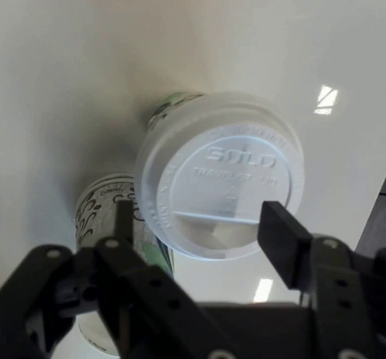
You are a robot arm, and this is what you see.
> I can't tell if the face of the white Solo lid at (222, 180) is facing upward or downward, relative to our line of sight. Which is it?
Downward
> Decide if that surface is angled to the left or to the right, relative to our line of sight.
To the right
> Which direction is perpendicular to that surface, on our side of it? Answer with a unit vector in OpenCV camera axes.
x=0.24, y=0.41, z=-0.88
